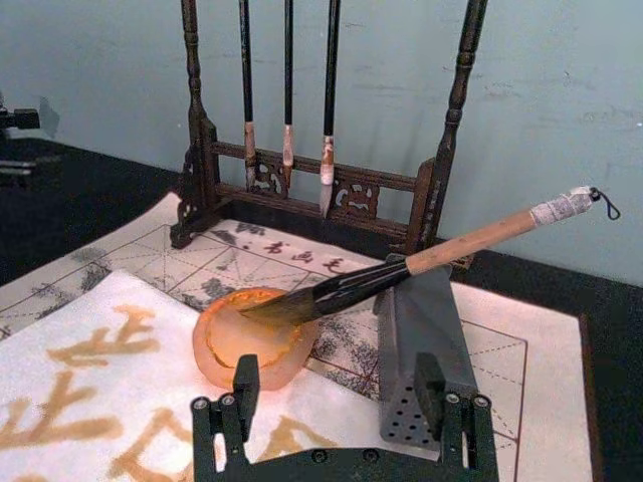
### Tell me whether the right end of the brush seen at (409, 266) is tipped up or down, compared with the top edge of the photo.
Up.

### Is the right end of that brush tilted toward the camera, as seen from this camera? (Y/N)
Y

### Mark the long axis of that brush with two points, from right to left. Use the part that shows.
(599, 193) and (246, 328)

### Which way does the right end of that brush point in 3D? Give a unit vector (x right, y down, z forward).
x=0.86, y=-0.38, z=-0.35

